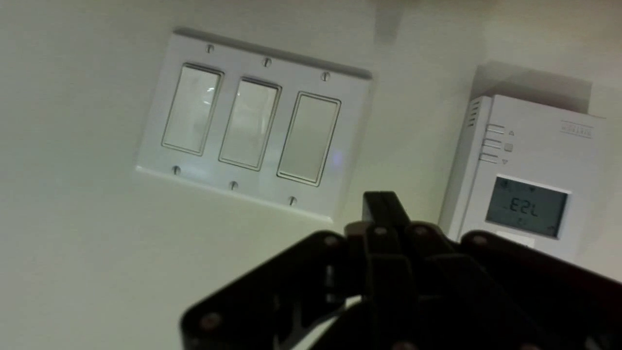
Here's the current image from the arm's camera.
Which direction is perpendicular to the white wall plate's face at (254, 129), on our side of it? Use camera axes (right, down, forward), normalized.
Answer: (-0.04, -0.02, -1.00)
